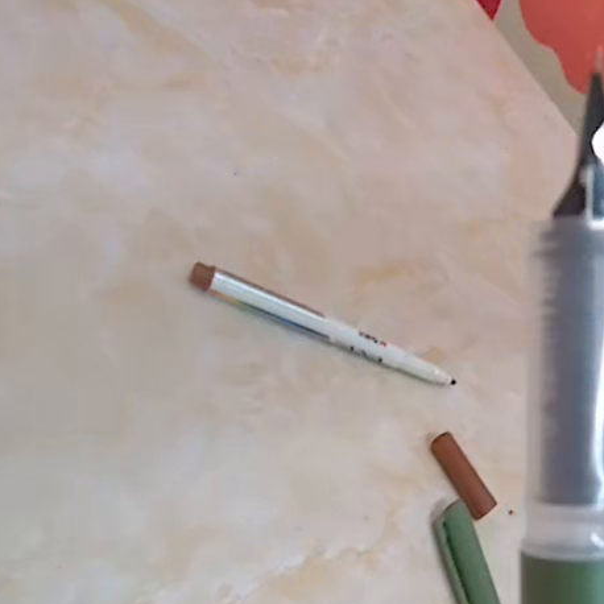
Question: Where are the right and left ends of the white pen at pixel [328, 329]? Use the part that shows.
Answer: [455, 384] and [190, 269]

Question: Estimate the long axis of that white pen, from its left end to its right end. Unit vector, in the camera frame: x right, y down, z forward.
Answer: (0.89, 0.37, 0.27)

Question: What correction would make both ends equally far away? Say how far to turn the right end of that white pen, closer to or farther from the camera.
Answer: Turn it 18° closer to the camera.

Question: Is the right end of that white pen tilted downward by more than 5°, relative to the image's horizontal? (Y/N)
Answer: Y

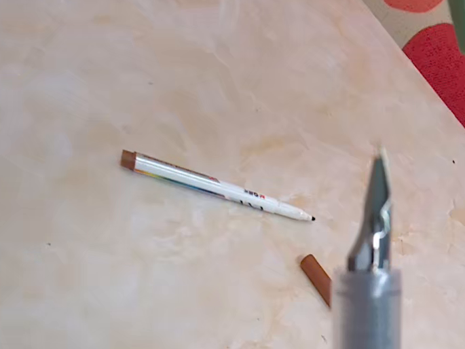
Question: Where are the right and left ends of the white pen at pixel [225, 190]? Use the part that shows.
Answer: [315, 219] and [121, 156]

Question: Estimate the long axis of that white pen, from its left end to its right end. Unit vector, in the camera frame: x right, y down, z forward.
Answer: (0.94, 0.26, 0.23)

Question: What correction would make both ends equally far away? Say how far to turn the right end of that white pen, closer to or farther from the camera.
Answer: Turn it 13° closer to the camera.

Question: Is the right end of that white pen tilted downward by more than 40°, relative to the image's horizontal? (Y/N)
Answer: N

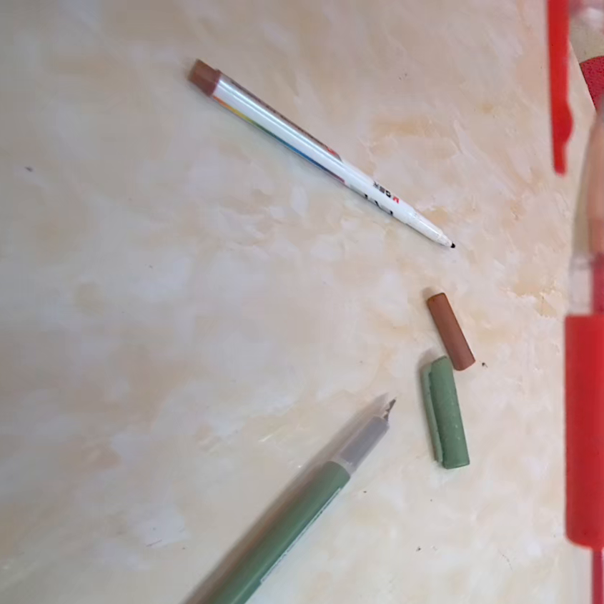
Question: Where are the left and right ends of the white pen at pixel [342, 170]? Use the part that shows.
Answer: [192, 67] and [454, 247]

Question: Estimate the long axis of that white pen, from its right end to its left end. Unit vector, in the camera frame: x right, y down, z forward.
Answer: (-0.87, -0.36, -0.34)

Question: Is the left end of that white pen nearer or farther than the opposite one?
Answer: Nearer.

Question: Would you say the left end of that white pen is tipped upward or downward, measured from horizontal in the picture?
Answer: Up.

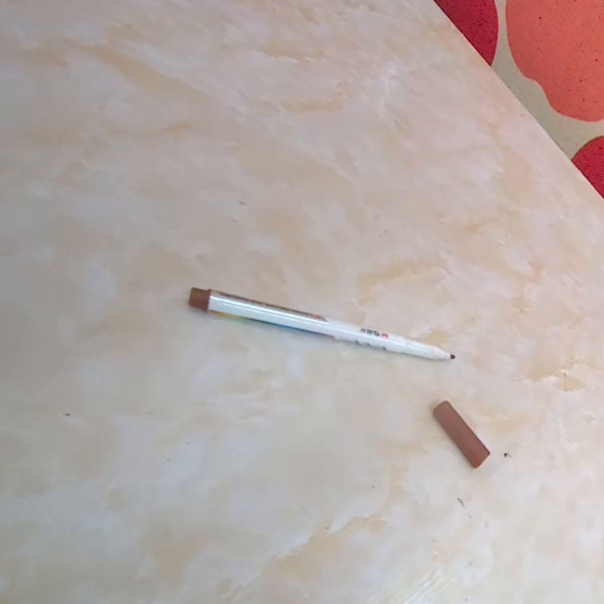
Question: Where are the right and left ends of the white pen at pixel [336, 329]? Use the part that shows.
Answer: [454, 357] and [189, 294]

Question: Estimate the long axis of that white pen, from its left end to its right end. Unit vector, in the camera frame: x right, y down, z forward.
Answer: (0.97, 0.22, 0.11)

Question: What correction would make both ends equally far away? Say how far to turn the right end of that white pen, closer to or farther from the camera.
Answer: Turn it 10° closer to the camera.

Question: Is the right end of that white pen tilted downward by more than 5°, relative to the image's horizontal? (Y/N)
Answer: Y

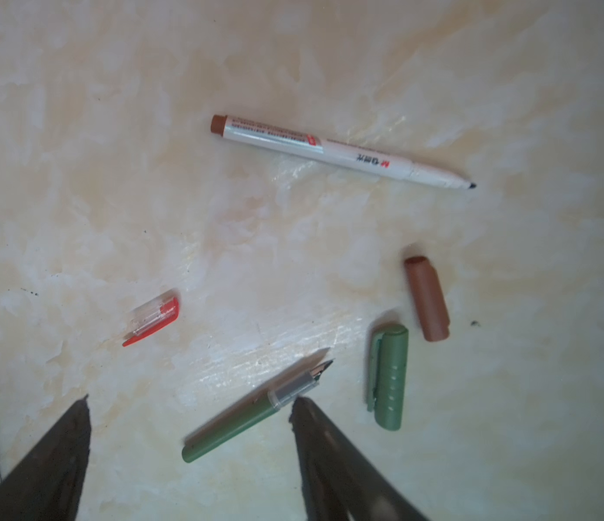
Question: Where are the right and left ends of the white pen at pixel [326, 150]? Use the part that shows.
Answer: [475, 187] and [211, 122]

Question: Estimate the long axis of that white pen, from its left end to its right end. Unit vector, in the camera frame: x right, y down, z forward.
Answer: (0.93, 0.27, 0.23)

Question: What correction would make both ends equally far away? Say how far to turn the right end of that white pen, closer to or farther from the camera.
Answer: Turn it 13° closer to the camera.

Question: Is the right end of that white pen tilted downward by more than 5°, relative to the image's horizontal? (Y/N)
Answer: Y

